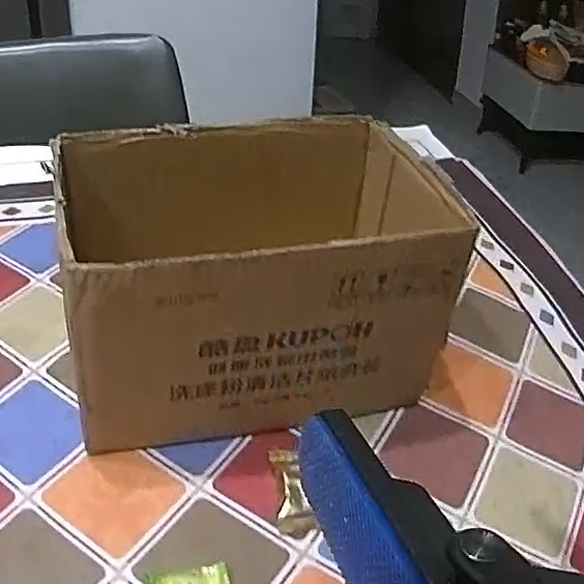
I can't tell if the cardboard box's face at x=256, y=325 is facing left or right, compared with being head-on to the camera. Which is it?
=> right
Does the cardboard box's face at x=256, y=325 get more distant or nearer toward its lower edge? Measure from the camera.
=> more distant
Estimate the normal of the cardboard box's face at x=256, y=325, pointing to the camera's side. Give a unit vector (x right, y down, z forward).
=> x=0.30, y=0.64, z=-0.70
